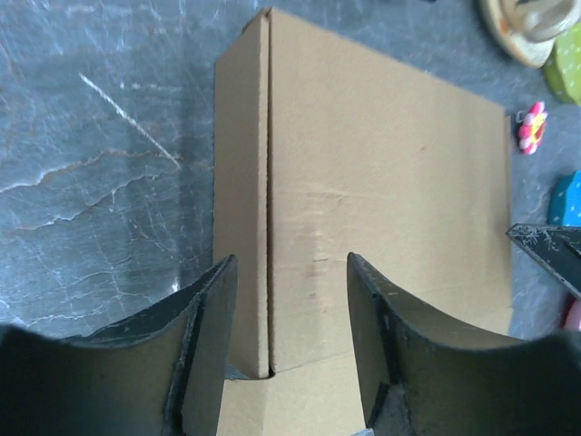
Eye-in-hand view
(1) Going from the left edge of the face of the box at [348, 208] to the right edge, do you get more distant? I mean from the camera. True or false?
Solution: True.
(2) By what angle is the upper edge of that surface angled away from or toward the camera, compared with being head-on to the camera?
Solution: Away by 4°.
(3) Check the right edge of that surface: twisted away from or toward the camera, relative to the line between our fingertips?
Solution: Away.
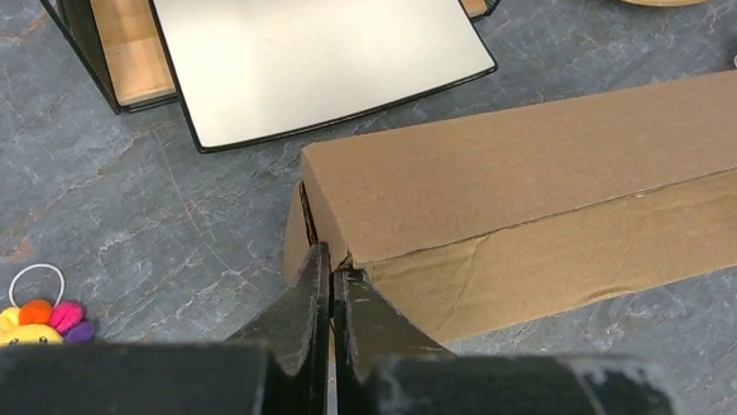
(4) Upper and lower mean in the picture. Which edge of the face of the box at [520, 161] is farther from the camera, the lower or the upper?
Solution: Upper.
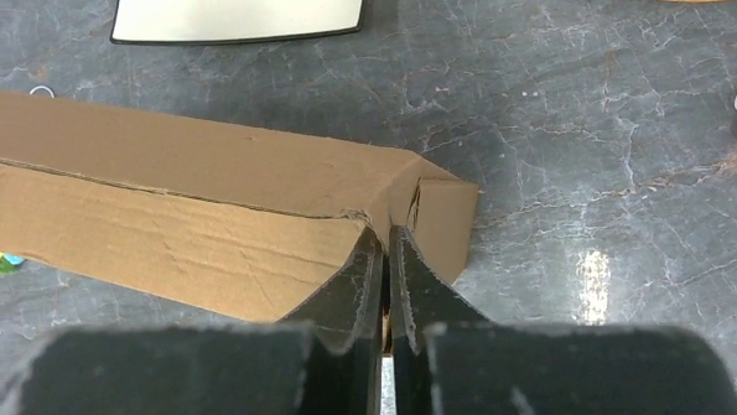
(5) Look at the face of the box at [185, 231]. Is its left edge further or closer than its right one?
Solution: Further.
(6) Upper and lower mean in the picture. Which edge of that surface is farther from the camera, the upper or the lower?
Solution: Lower.
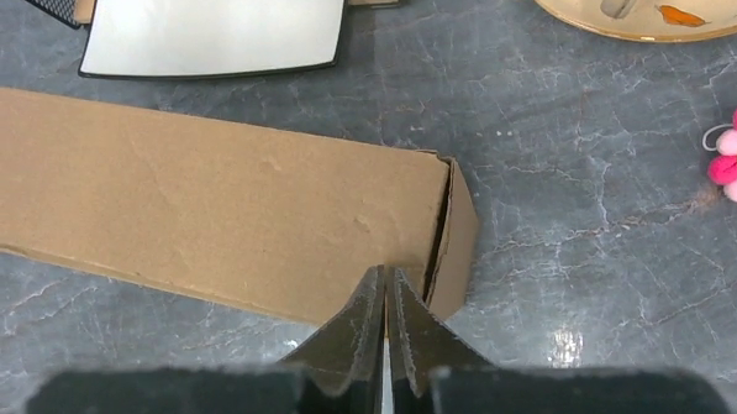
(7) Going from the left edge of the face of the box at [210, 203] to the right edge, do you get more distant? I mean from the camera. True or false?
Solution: False.
